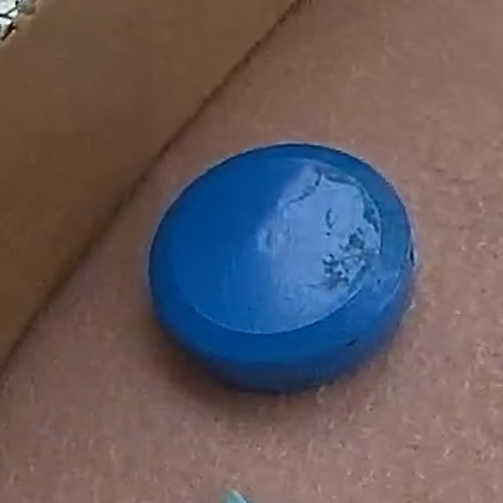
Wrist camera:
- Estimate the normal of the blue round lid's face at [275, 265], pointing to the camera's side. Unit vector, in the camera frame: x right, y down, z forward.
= [-0.20, -0.52, -0.83]
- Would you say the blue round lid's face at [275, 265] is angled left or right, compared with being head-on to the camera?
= Left.
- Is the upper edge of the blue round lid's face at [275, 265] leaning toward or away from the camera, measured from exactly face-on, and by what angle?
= 31° away.
